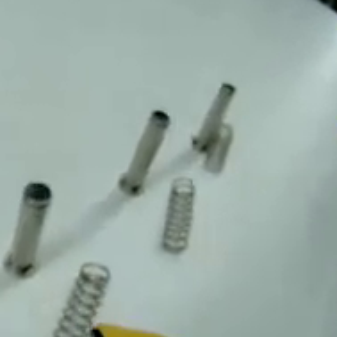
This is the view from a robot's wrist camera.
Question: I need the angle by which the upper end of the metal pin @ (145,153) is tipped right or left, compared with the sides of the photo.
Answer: 23 deg right

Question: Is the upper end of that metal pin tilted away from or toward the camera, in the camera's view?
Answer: toward the camera

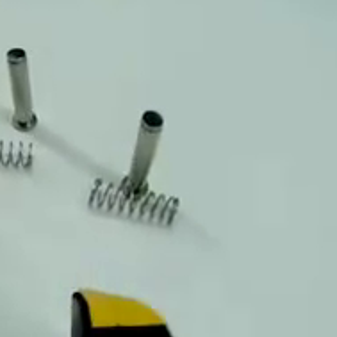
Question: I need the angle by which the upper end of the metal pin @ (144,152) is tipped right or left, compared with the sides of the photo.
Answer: 16 deg right

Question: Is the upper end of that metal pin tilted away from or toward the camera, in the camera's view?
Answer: toward the camera

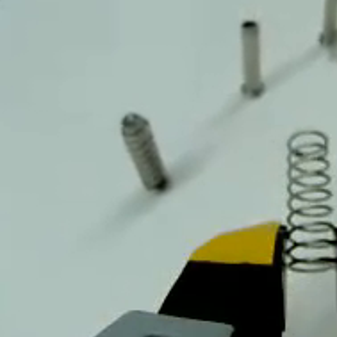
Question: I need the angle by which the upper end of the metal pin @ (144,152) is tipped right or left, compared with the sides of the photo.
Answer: 21 deg left

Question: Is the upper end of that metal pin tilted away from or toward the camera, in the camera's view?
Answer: toward the camera

